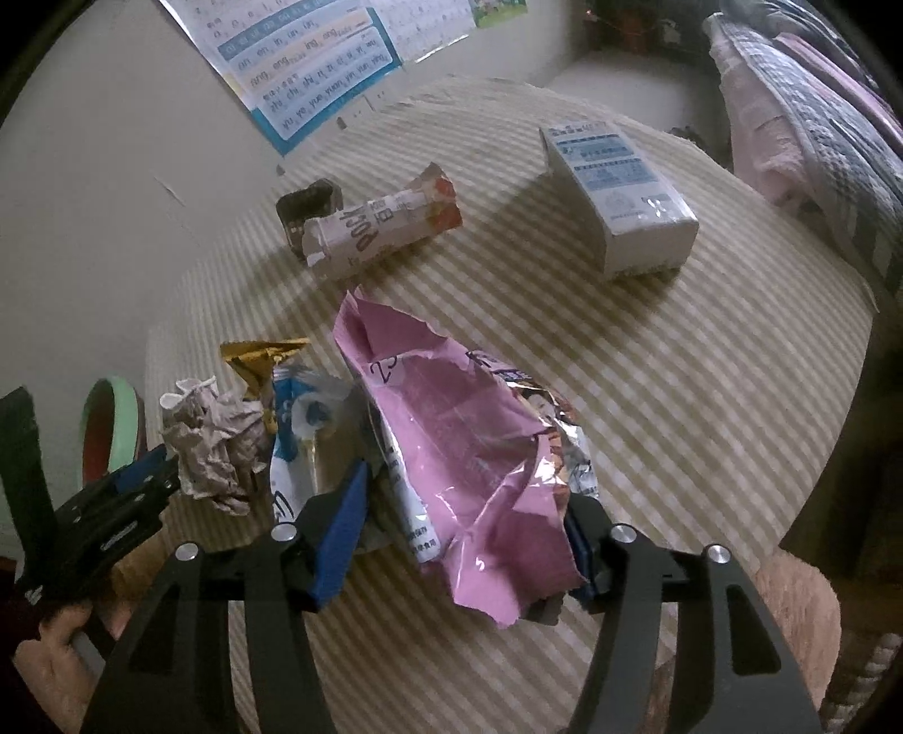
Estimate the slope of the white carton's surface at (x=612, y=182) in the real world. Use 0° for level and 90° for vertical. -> 3 degrees
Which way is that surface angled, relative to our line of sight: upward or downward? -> up
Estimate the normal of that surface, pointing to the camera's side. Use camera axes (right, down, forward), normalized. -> (-0.32, -0.35, -0.88)
